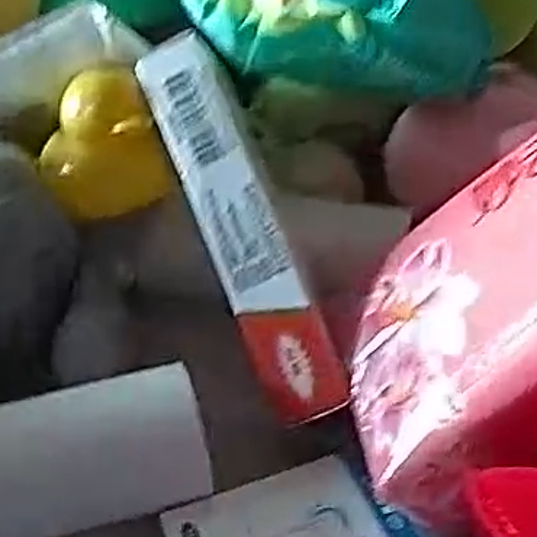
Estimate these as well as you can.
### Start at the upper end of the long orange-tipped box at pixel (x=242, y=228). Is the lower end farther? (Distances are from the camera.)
no

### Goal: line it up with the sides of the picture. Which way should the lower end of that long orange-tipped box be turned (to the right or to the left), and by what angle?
turn it 22 degrees to the left

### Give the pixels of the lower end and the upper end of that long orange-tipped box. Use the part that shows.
(x=319, y=419) and (x=163, y=39)

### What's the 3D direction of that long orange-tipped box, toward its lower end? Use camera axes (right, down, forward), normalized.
(0.37, 0.90, -0.21)

